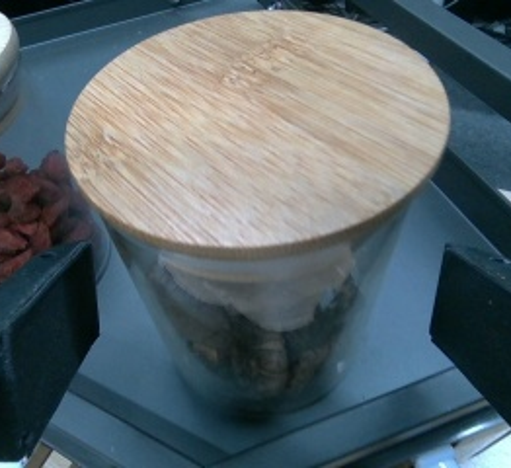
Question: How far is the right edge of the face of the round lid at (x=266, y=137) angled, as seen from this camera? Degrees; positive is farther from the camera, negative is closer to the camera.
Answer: -2

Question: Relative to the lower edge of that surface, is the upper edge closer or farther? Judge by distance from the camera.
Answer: farther

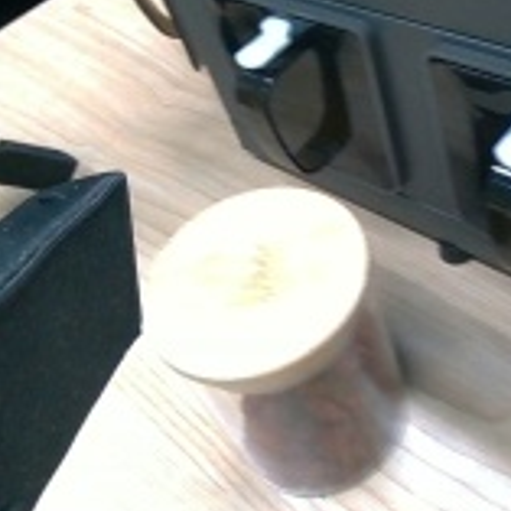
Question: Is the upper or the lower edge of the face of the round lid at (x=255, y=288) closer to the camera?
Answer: lower

